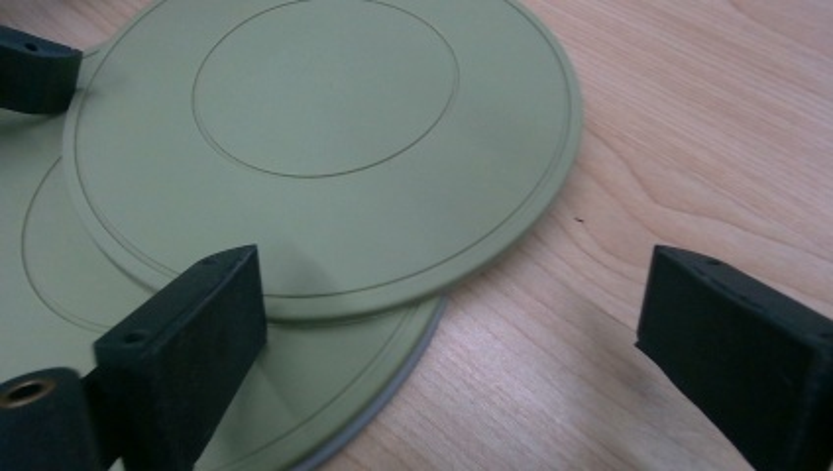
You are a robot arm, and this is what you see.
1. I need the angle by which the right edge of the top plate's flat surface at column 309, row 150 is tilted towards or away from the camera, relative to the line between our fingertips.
1° towards the camera.
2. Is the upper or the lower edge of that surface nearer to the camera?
The lower edge.
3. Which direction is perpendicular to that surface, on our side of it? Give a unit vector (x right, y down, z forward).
x=-0.01, y=-0.43, z=-0.90
